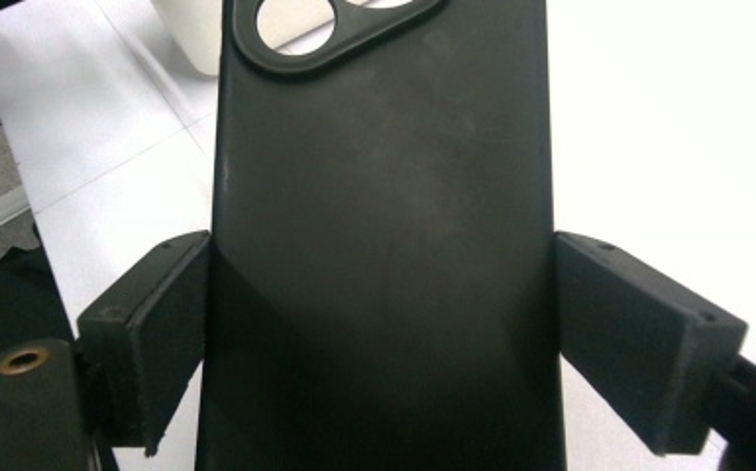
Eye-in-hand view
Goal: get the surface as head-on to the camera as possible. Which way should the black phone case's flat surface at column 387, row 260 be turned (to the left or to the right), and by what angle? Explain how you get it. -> Normal (right, down, forward): (0.08, -0.10, -0.99)
Result: Turn it 6 deg left.
